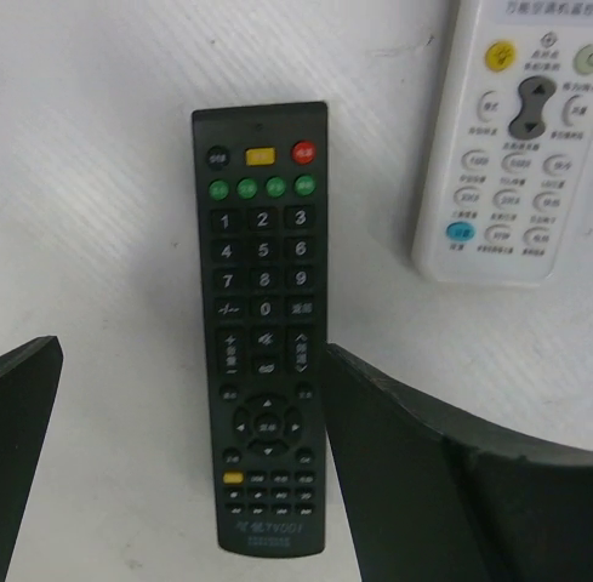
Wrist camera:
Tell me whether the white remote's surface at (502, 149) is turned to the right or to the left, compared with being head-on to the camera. Right.
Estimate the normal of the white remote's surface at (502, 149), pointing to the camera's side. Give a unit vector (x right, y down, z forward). (0.08, 0.32, -0.95)
